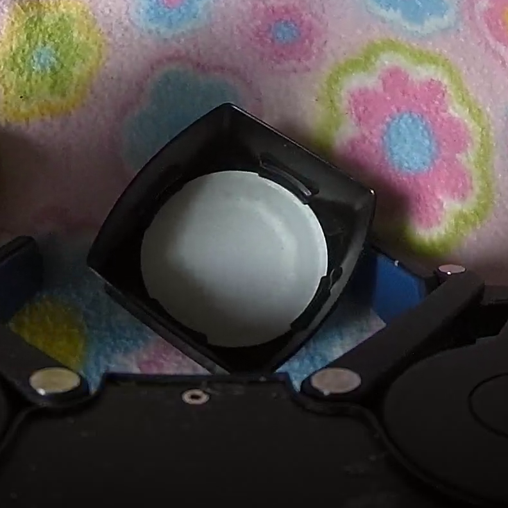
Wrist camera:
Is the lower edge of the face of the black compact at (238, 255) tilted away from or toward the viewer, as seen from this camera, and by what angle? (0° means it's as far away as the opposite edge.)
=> 17 deg toward the viewer.
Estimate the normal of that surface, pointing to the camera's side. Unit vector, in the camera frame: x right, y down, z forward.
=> x=0.00, y=-0.29, z=-0.96
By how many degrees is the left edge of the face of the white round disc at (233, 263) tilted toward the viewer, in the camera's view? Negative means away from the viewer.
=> -2
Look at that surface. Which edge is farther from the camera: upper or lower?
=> The upper edge.
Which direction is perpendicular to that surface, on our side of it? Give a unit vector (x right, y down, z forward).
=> x=0.00, y=-0.29, z=-0.96
